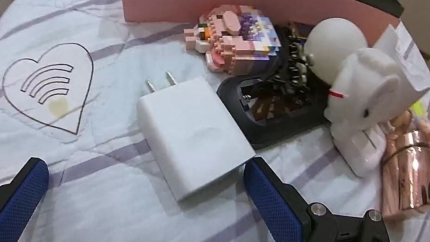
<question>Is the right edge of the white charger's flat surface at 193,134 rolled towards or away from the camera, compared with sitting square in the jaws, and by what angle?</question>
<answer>Towards by 2 degrees.</answer>
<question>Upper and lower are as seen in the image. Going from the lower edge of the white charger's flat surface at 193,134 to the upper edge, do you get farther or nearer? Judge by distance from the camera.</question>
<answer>Farther.</answer>
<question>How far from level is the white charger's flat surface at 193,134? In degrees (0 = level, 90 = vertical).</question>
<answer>2 degrees.</answer>
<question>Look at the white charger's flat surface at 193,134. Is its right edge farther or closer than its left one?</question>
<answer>Farther.</answer>
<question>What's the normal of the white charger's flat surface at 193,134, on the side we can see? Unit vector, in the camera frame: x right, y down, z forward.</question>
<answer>x=0.24, y=-0.46, z=-0.85</answer>
